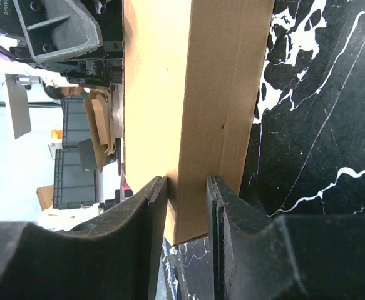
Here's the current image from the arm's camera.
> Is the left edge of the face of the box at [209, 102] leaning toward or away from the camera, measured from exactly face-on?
toward the camera
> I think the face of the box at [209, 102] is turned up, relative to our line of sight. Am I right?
no
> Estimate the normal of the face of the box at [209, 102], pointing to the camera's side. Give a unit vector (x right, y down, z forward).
x=0.45, y=0.34, z=-0.82
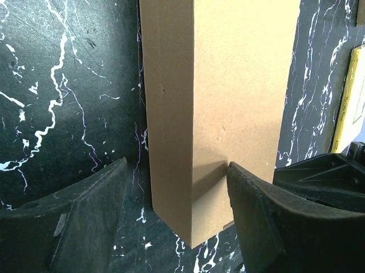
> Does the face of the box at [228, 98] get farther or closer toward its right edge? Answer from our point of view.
farther
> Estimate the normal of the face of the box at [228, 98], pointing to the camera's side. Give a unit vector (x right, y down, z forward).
x=0.63, y=0.28, z=-0.73
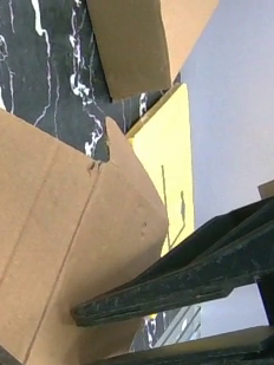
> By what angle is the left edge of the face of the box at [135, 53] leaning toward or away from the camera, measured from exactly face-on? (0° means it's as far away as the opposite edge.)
away from the camera by 19°
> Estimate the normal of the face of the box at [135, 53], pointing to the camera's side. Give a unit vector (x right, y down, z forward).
x=-0.30, y=0.63, z=-0.72
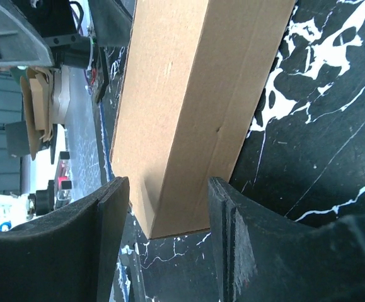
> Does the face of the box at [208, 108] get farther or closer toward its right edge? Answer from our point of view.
farther
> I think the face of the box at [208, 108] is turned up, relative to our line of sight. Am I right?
no
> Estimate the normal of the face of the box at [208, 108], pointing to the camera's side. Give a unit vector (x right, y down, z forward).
x=0.42, y=0.41, z=-0.81
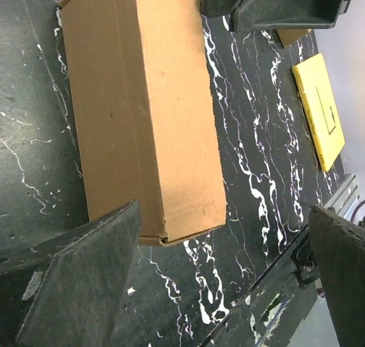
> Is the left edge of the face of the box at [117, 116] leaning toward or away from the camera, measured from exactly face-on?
away from the camera
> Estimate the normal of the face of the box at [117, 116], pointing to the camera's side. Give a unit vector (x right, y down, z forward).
x=-0.73, y=0.10, z=-0.67
